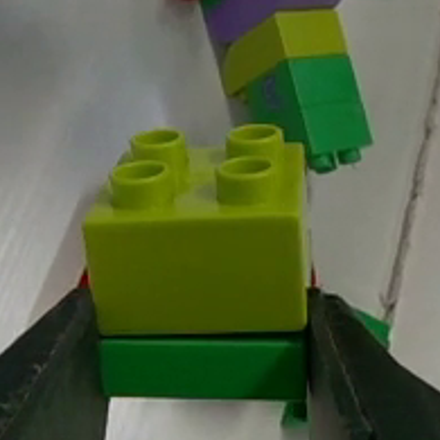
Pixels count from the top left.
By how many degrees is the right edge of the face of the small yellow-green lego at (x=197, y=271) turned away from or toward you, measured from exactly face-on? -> toward by 8 deg
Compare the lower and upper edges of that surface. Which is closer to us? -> upper
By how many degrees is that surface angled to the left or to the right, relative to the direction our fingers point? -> left by 5 deg
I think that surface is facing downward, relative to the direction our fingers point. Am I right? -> no
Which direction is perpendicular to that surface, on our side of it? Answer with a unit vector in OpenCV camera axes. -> [-0.10, 0.38, -0.92]
